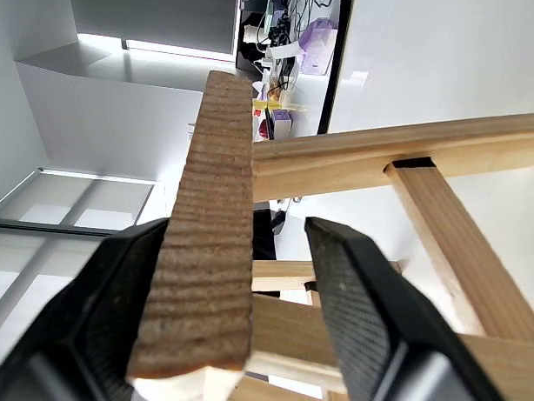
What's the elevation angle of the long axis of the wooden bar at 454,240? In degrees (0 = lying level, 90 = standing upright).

3°

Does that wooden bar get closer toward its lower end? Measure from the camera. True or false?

True

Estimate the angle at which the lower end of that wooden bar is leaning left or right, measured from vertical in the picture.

Right by 31°

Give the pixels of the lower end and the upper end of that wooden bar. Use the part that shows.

515,345 and 402,158

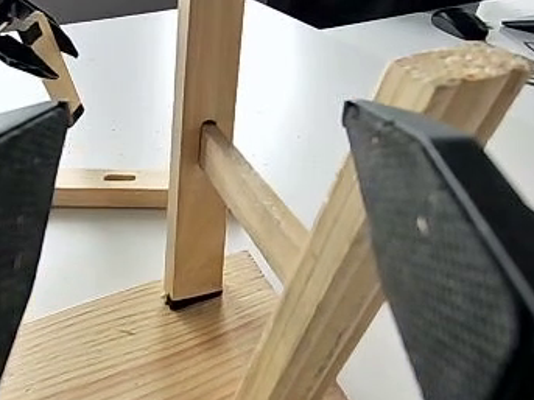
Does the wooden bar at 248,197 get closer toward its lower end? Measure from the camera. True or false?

True

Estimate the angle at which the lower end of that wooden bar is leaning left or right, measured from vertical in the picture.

Right by 37°

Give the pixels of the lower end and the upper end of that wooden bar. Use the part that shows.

302,269 and 198,131

